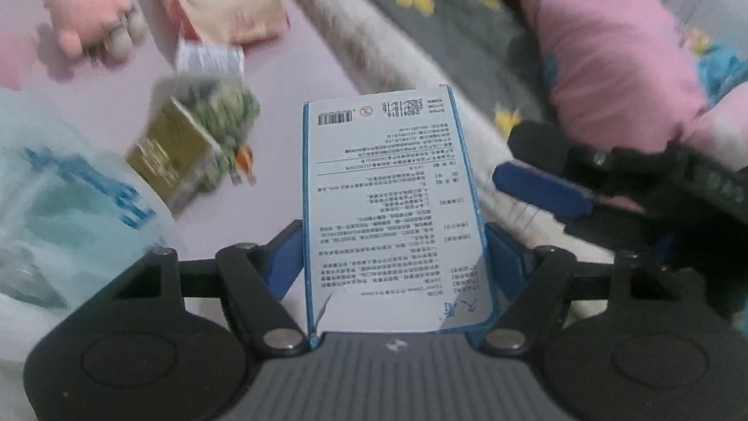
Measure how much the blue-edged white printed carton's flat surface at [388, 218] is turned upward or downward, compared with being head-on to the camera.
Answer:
upward by 15 deg
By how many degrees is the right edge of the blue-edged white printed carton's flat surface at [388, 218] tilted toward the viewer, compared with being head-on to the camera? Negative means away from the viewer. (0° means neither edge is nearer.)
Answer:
6
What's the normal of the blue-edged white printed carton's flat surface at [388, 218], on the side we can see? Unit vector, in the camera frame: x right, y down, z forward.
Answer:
x=-0.13, y=-0.28, z=-0.95
